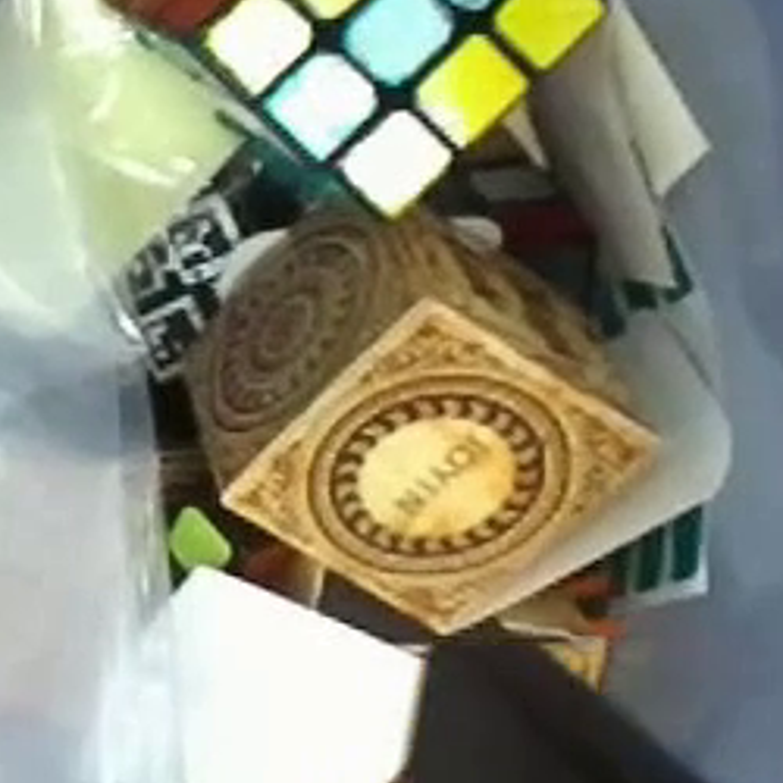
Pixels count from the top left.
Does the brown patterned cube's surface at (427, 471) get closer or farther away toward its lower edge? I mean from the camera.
farther away
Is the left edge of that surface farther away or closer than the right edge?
closer
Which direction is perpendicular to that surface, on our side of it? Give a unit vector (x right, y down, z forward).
x=0.15, y=0.35, z=-0.92
